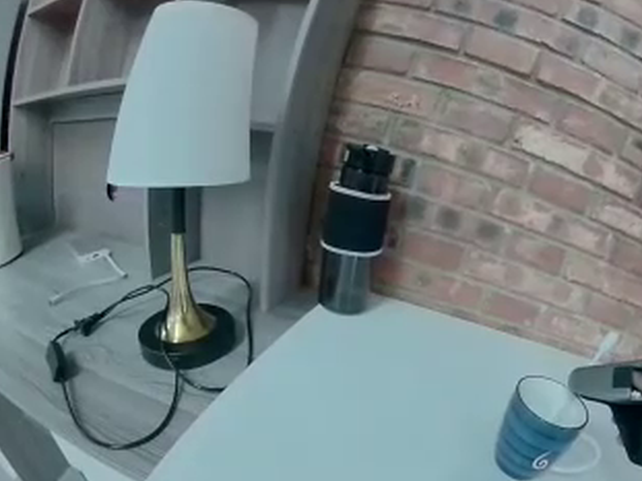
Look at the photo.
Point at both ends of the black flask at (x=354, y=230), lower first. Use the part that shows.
(x=339, y=314) and (x=375, y=145)
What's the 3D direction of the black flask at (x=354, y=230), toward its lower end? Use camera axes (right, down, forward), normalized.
x=-0.15, y=0.95, z=0.28
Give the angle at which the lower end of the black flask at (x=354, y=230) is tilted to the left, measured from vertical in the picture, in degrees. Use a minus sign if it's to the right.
12
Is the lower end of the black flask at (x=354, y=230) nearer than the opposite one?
No.
